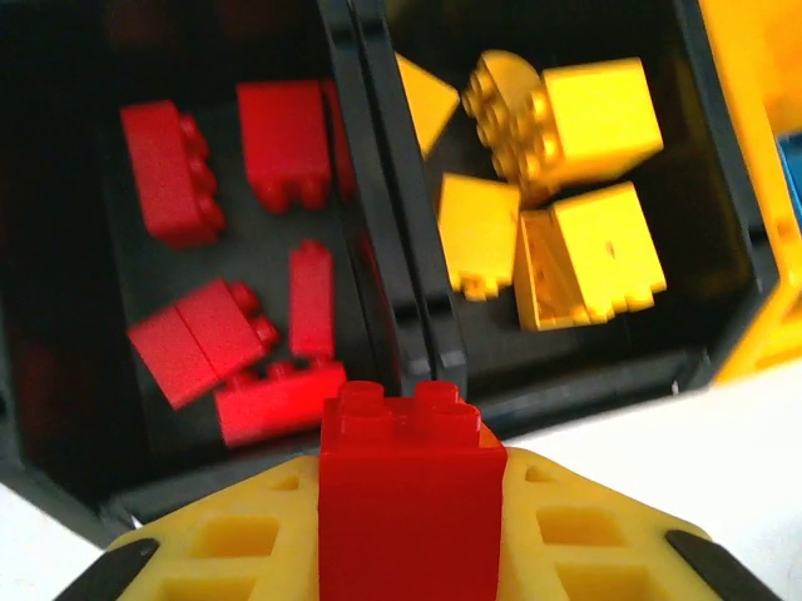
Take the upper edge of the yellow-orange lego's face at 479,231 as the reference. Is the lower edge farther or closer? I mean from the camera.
Closer
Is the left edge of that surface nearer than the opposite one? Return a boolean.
True
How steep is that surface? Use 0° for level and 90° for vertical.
0°
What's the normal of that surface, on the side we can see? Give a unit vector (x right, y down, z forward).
x=0.12, y=-0.11, z=-0.99
